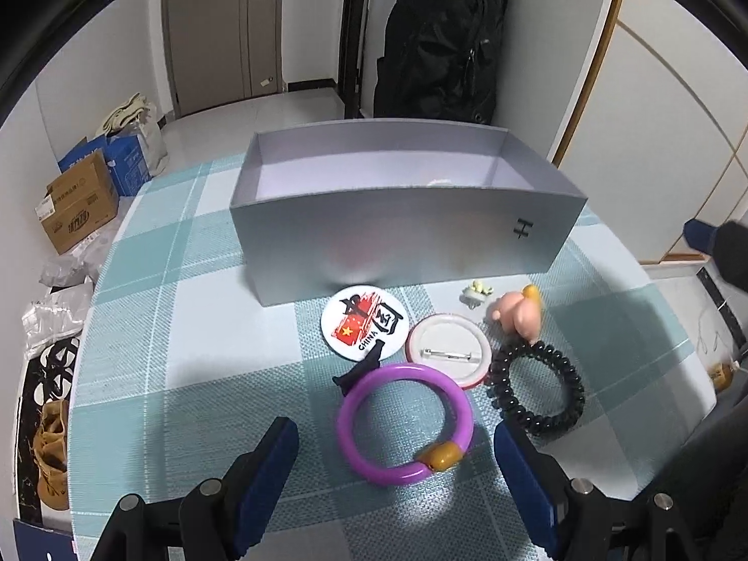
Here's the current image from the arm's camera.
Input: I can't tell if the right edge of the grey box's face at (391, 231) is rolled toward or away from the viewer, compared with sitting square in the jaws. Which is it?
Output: Away.
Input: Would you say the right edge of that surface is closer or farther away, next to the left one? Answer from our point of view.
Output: Farther away.
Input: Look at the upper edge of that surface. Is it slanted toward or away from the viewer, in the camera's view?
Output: Toward.
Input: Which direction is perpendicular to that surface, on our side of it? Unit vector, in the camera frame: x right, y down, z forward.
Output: (0.20, 0.72, -0.67)
